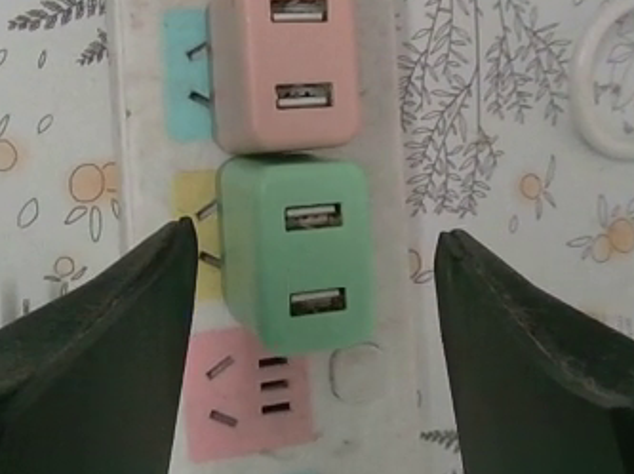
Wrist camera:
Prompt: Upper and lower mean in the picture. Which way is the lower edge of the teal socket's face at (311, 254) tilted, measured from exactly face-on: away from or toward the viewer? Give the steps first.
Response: Normal (right, down, forward): (0.29, 0.13, -0.95)
Result: away

